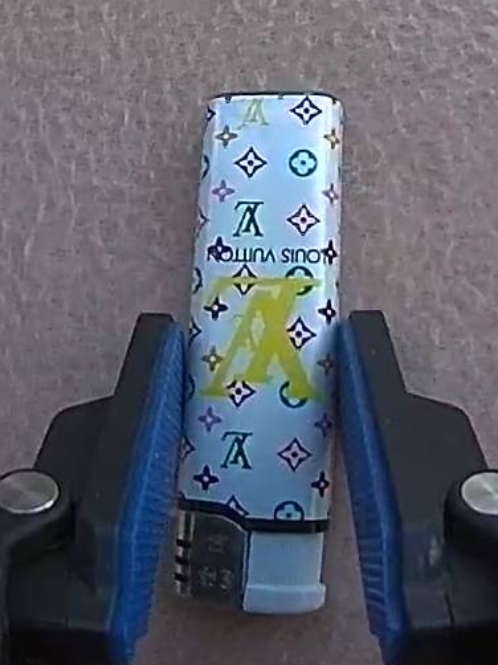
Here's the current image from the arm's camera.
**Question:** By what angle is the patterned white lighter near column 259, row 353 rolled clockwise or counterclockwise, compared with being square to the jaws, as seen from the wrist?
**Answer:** Clockwise by 4°.

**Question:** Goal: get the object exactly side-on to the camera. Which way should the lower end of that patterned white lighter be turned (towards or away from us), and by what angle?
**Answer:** Turn it away from us by 8°.

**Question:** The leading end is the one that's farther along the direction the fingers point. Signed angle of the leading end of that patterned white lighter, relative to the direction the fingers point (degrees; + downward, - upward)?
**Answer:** -52

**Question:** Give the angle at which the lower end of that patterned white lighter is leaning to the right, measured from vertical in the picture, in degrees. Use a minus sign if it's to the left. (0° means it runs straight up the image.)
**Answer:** -3

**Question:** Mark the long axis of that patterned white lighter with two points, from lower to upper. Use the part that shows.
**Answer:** column 244, row 614 and column 273, row 89

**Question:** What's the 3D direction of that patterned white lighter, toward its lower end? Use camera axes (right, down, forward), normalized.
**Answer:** (-0.06, 0.99, -0.16)

